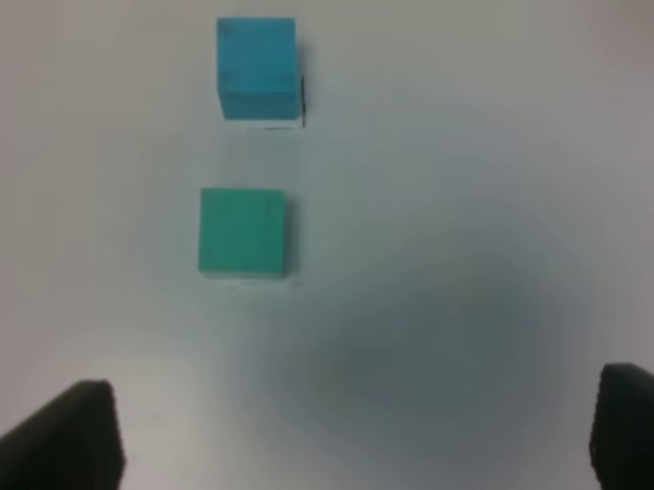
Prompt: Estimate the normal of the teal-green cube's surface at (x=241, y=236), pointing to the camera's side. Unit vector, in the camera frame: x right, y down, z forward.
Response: x=0.12, y=-0.16, z=-0.98

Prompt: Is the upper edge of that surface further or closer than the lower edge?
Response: Further.

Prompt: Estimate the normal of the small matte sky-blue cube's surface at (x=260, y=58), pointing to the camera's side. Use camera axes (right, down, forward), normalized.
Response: x=0.09, y=-0.15, z=-0.98

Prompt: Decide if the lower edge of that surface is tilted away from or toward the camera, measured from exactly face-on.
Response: Toward the camera.

